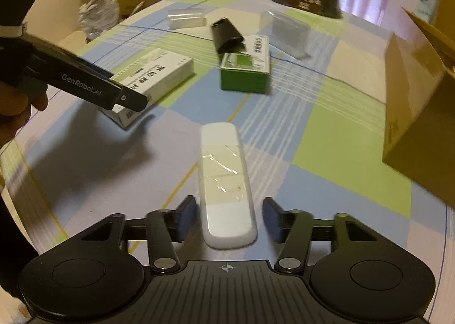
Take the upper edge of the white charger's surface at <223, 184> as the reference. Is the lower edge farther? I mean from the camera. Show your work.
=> Normal (right, down, forward): x=0.02, y=-0.56, z=-0.83
Result: No
